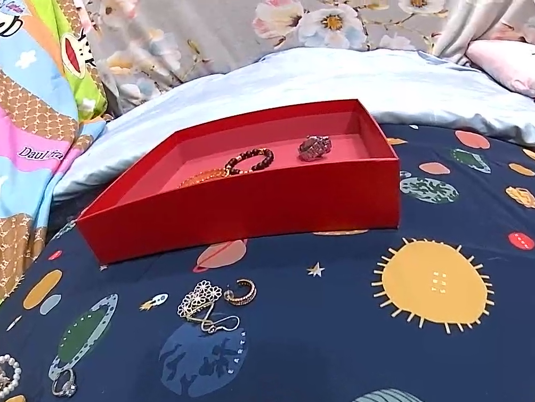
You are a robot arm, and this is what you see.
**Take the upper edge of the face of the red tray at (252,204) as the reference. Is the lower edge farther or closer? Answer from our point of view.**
farther

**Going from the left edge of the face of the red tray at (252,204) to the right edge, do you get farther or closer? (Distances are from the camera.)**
closer

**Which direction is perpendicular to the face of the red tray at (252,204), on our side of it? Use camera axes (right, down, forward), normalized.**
[-0.12, 0.50, -0.86]

